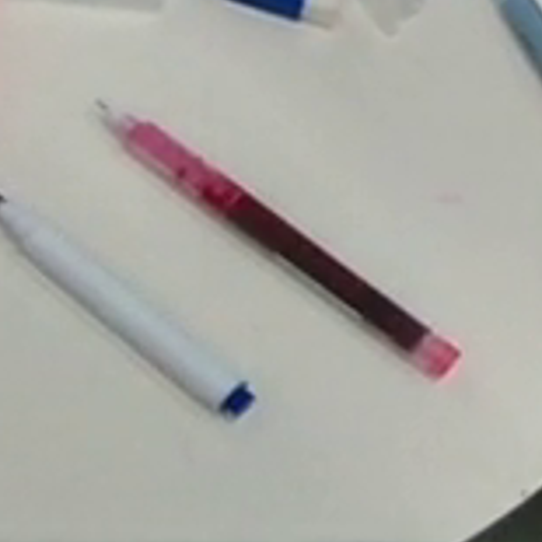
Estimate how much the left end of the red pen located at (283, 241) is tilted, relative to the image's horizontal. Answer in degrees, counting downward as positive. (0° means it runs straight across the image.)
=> -36
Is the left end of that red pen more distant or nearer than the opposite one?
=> More distant.
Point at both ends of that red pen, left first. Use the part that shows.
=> (100, 106) and (454, 367)
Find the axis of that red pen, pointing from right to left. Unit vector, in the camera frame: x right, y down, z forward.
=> x=-0.77, y=-0.61, z=0.18
